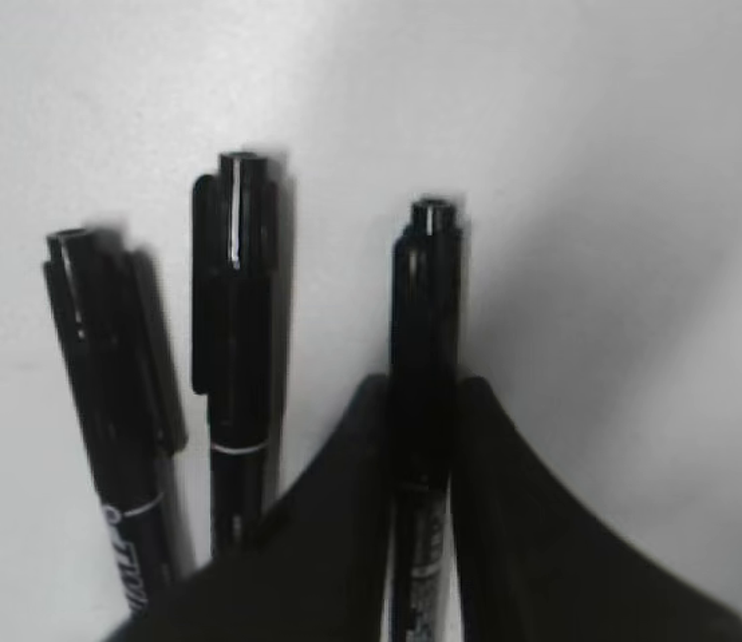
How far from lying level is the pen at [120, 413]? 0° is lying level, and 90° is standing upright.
2°.
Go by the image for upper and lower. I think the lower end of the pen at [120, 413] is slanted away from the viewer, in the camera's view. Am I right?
Yes.
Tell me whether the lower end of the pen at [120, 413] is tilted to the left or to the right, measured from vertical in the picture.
Right.
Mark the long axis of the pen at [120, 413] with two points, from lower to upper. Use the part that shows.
[152, 607] and [88, 228]
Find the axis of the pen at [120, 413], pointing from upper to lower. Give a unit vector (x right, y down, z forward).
(0.03, 0.93, 0.35)
